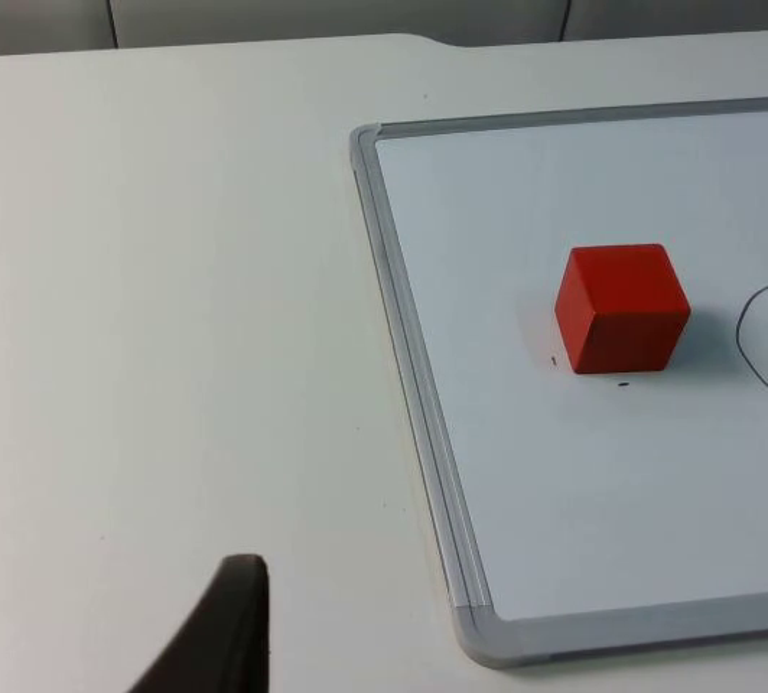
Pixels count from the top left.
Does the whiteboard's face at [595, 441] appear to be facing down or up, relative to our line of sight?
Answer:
up
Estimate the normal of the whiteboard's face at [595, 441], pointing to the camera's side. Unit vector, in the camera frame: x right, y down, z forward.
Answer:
x=0.05, y=-0.67, z=-0.74
